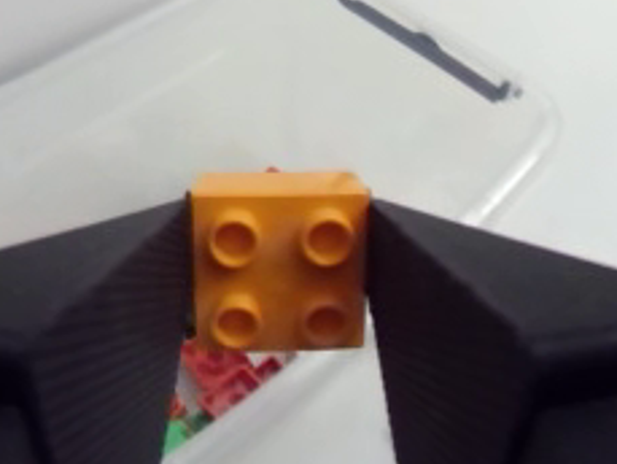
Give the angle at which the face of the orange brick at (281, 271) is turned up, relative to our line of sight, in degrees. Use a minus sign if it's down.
-20
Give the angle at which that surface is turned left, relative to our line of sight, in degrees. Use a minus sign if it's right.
-1
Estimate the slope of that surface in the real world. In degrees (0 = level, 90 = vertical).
48 degrees
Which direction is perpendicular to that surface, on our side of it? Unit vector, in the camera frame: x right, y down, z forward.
[0.06, 0.29, -0.96]
